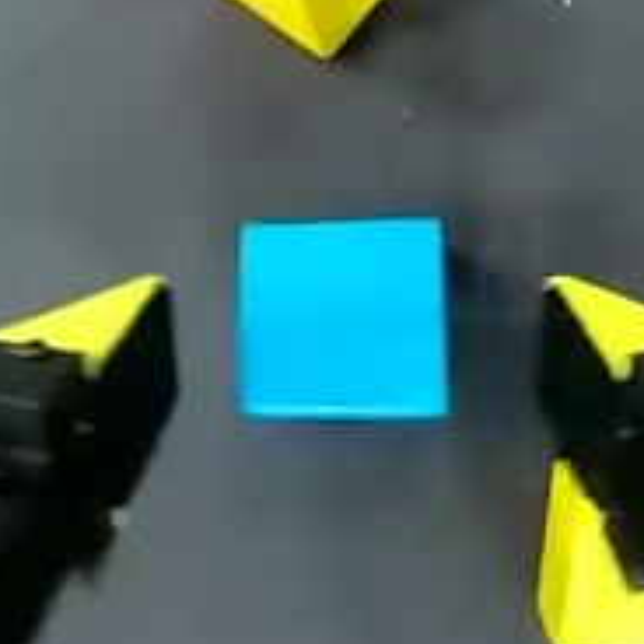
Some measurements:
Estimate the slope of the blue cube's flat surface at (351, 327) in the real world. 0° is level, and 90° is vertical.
2 deg

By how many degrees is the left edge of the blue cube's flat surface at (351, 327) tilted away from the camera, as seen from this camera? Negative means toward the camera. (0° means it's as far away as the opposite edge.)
9

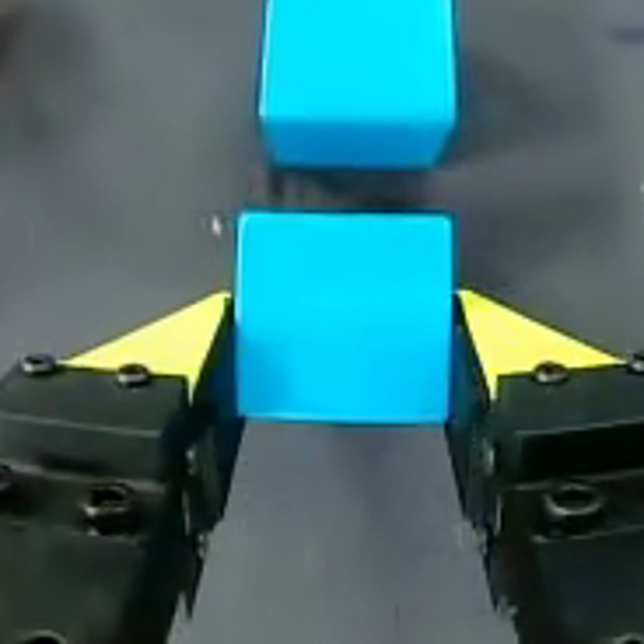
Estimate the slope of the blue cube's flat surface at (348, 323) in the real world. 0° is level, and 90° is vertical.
2 deg

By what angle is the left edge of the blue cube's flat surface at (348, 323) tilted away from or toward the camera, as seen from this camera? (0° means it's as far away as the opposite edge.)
away from the camera by 1 deg

